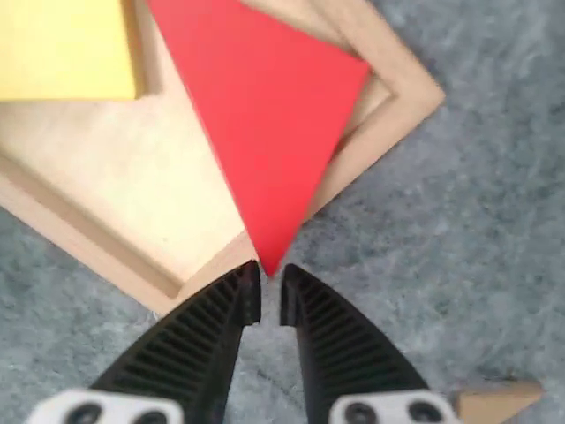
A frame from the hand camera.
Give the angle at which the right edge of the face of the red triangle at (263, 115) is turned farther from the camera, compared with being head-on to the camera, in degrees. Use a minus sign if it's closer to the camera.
-4
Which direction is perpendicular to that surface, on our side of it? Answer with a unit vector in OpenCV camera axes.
(-0.03, 0.34, -0.94)
